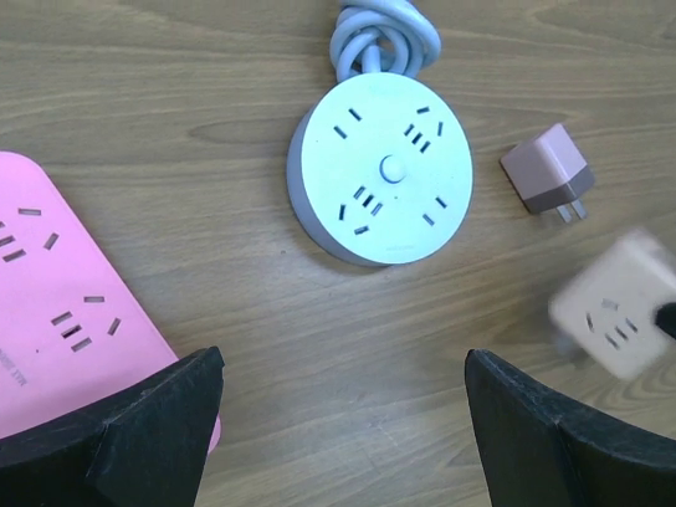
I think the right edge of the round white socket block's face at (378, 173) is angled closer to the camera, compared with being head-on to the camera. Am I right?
Nope.
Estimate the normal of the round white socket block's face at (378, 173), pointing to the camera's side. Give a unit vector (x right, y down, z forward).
x=0.33, y=-0.06, z=-0.94
